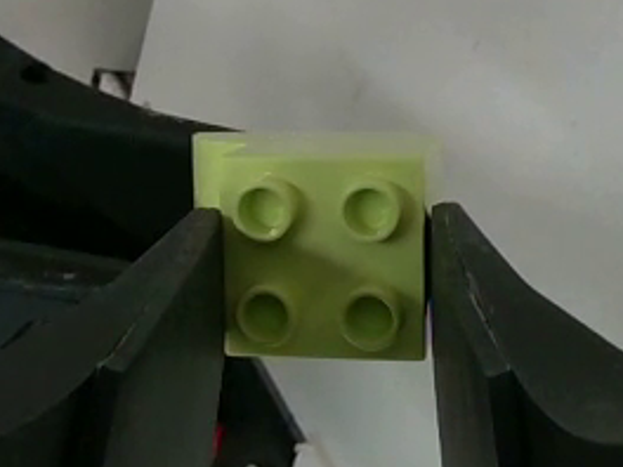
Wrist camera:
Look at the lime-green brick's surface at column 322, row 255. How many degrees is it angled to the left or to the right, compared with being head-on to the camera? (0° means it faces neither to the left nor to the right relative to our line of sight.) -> 7° left
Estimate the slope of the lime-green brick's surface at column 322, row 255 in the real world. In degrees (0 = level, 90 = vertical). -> 54°
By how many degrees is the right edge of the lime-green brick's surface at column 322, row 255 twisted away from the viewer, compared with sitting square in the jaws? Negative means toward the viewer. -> -4
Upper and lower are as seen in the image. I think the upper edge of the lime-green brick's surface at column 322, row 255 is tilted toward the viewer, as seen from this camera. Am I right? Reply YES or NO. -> YES
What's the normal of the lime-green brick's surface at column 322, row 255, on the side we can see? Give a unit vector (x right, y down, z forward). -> [-0.13, 0.19, -0.97]
